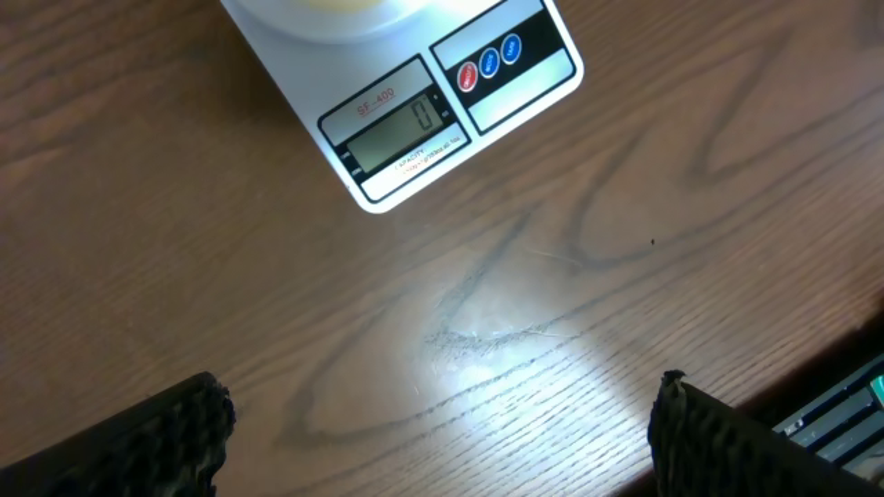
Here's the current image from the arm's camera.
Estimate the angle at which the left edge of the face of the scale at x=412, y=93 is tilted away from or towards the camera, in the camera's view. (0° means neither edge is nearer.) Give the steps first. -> Normal (right, down, forward): x=0.13, y=0.20, z=-0.97
Result: 4° towards
